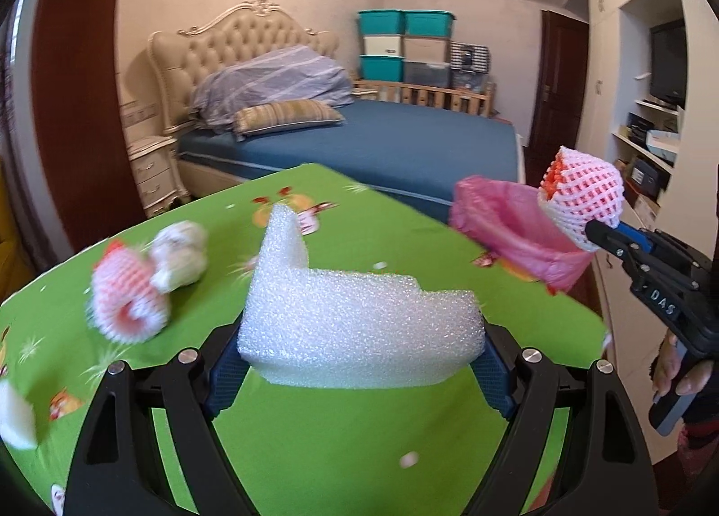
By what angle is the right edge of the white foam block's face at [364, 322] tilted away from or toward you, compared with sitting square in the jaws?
2° away
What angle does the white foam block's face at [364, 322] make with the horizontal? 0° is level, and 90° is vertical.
20°
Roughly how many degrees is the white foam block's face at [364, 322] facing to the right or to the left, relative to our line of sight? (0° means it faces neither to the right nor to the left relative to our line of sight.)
3° right
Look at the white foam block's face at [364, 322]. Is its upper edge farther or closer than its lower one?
Farther
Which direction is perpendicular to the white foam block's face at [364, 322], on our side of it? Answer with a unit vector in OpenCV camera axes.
(0.04, -0.51, -0.86)
